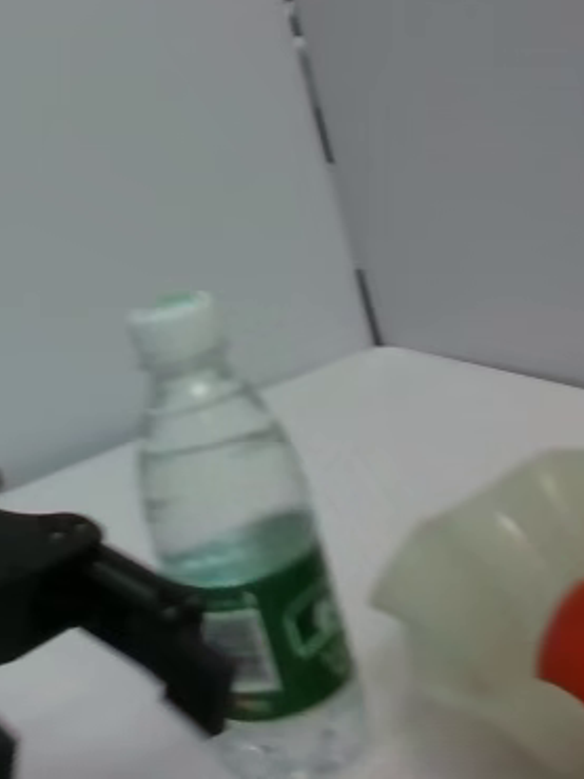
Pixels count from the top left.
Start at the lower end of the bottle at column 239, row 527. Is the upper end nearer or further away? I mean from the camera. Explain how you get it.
Ends: upper column 161, row 303; lower column 325, row 775
Axis, lower to upper (right, down, forward): (-0.31, -0.94, -0.14)
Result: Nearer
